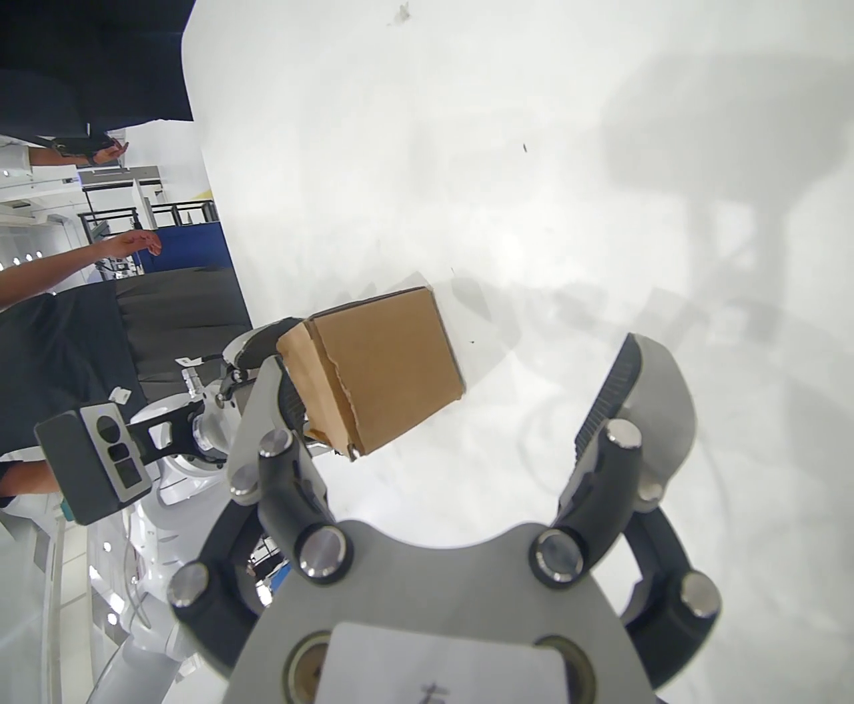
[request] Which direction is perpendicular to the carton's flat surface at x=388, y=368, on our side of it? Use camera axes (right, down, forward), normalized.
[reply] [0.56, 0.03, -0.83]
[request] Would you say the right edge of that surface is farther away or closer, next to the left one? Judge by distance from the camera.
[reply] Farther away.
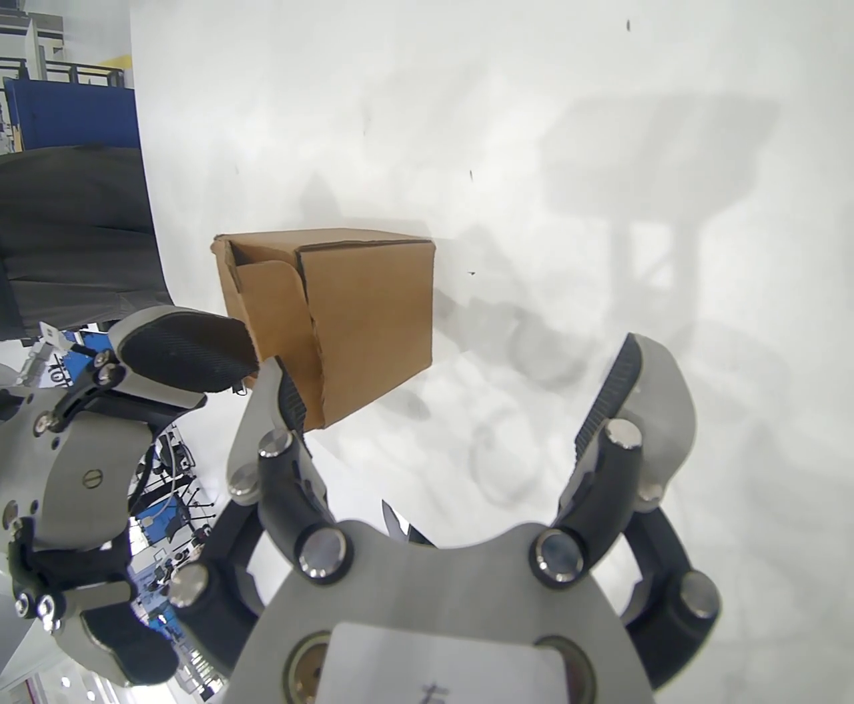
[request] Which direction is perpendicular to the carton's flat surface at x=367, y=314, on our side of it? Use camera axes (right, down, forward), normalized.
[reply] [0.80, 0.21, -0.56]
